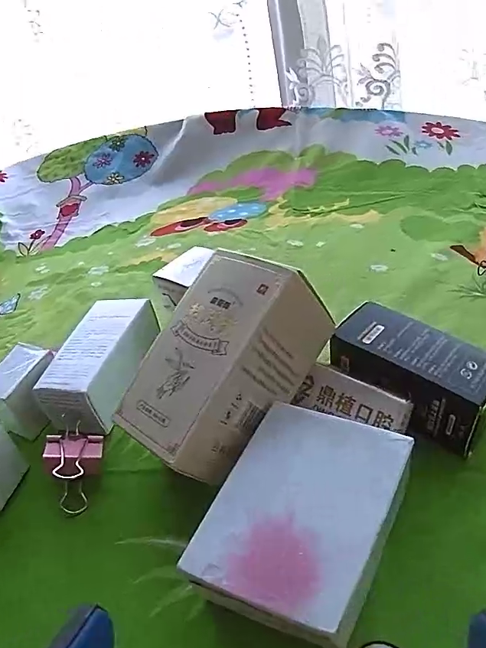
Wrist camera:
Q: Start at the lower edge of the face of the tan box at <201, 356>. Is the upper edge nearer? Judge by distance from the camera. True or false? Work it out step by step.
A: Normal (right, down, forward): (-0.47, -0.46, -0.75)
Result: false
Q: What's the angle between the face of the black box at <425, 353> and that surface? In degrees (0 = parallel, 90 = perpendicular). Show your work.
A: Normal (right, down, forward): (-0.15, -0.78, -0.61)
Other normal: (-0.47, -0.46, -0.75)
Result: 27°
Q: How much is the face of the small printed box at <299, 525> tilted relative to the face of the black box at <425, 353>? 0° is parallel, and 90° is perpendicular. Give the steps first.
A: Normal (right, down, forward): (-0.20, -0.76, -0.62)
Other normal: (-0.15, -0.78, -0.61)
Result: 3°
